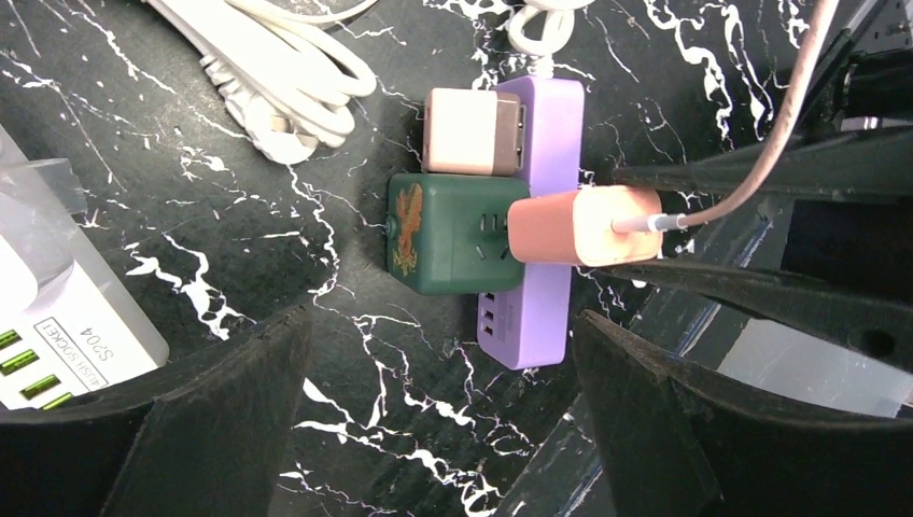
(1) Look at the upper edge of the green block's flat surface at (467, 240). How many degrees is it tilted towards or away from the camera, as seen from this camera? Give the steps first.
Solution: Normal (right, down, forward): (0.44, 0.13, -0.89)
Result: Towards by 6 degrees.
